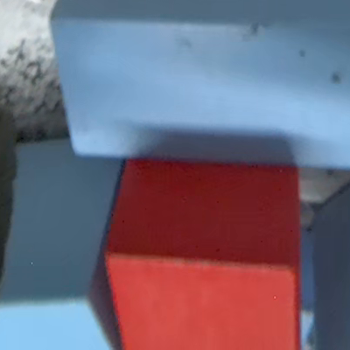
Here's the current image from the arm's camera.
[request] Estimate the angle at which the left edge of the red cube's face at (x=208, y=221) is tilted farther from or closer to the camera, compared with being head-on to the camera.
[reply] farther by 4 degrees
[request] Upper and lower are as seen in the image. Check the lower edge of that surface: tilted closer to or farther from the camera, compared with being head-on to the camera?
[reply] closer
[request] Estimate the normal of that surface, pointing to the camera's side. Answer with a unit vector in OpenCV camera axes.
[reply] [-0.09, -0.54, -0.84]
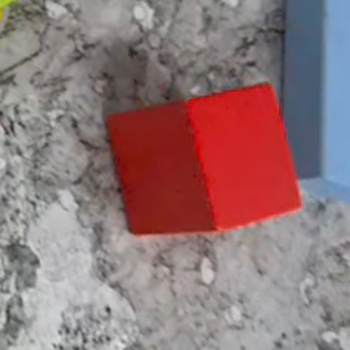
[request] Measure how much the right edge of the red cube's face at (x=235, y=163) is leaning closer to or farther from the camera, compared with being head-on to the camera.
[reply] farther by 45 degrees
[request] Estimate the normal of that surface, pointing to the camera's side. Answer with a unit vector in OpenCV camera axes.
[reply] [0.67, -0.05, -0.74]
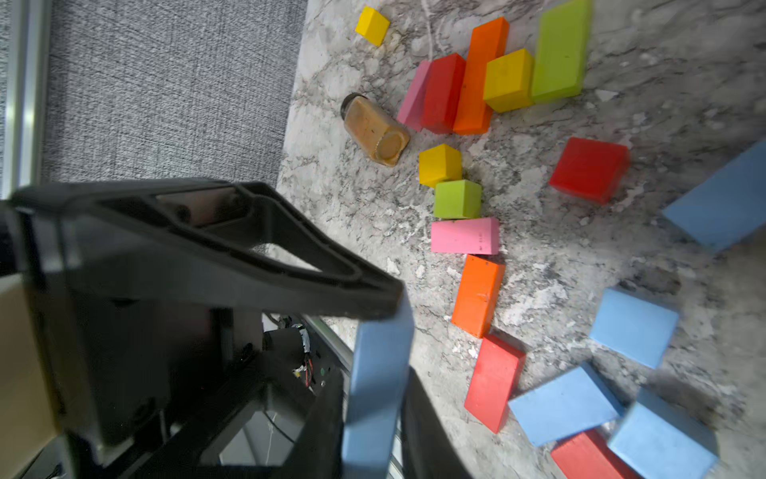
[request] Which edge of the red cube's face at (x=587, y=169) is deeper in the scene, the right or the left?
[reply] left
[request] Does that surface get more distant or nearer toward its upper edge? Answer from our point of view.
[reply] more distant
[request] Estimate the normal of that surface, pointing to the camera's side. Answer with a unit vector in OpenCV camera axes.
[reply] [-0.71, -0.07, -0.70]
